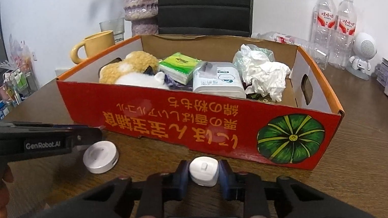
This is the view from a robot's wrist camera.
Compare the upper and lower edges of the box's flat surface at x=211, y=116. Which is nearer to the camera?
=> The upper edge
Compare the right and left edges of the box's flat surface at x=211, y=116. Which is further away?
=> The left edge
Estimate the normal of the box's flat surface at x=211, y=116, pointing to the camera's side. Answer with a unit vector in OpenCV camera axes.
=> [-0.31, 0.58, -0.76]
